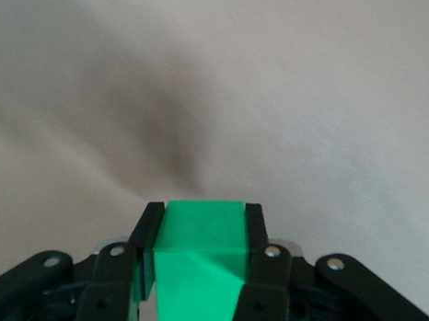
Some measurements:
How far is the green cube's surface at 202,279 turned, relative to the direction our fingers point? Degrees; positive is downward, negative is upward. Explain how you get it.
Normal (right, down, forward): [-0.03, 0.42, -0.91]
Fingers: [0.03, -0.24, 0.97]
Result: 11
